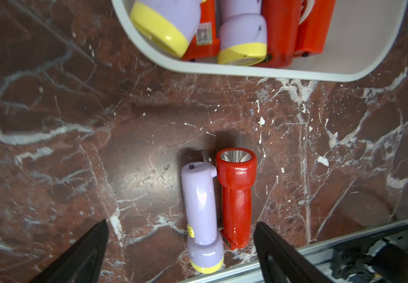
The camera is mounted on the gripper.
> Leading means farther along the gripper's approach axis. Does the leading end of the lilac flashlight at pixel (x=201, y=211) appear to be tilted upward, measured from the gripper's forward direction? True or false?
true
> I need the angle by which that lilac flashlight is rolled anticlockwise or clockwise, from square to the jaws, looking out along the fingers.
7 deg anticlockwise
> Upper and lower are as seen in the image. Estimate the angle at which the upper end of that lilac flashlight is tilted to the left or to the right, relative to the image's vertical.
6 deg left
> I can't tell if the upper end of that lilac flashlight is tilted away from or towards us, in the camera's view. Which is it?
towards
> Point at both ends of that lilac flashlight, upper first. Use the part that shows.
(x=196, y=161) and (x=207, y=273)
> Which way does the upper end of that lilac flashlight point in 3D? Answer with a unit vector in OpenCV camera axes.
x=-0.09, y=-0.97, z=-0.21
